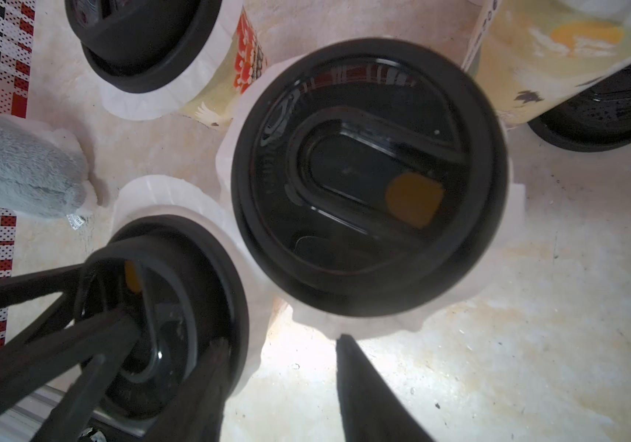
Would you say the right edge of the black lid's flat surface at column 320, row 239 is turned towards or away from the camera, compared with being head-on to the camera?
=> Towards
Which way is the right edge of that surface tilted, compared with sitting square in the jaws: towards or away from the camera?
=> Towards
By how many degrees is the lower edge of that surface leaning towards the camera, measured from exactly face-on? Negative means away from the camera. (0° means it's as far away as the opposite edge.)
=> 1
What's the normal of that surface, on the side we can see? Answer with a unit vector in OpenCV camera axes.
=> (-0.19, -0.08, -0.98)
